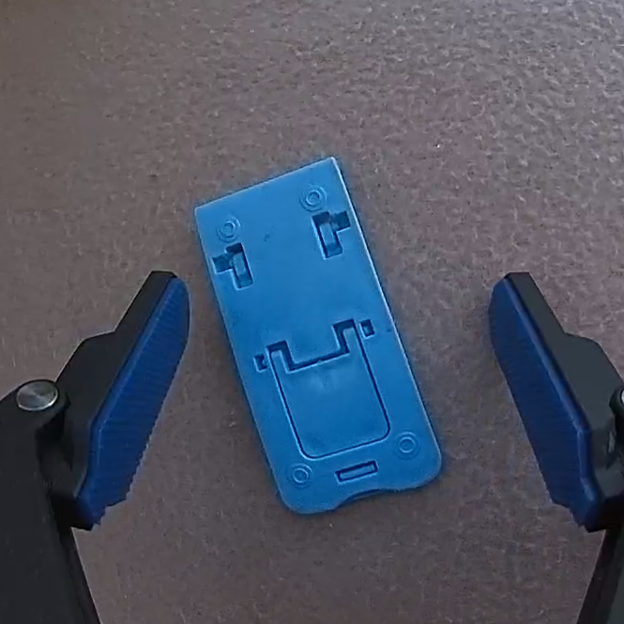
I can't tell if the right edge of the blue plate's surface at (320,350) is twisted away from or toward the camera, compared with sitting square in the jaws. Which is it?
toward
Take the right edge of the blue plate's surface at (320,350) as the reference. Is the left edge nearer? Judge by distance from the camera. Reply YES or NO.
NO
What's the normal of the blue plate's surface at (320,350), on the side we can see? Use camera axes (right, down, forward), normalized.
x=-0.21, y=-0.03, z=-0.98
